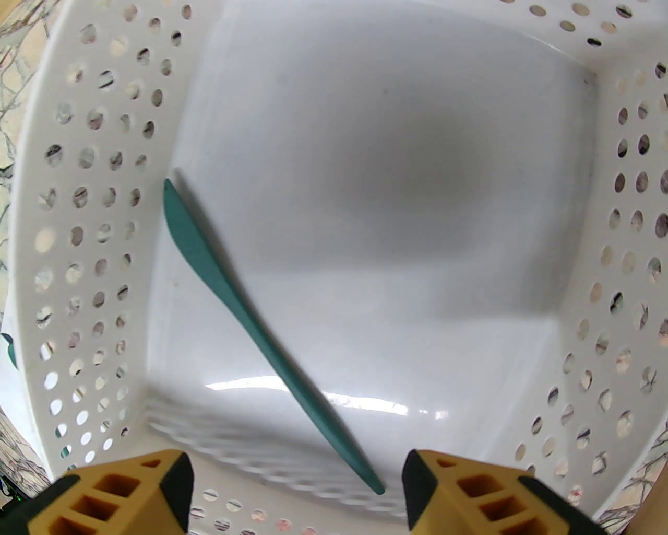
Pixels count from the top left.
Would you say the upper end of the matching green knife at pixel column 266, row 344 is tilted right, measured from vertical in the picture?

No.

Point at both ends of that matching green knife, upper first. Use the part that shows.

column 156, row 185 and column 386, row 490

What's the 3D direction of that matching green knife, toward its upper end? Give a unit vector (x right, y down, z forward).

(-0.59, -0.81, -0.05)

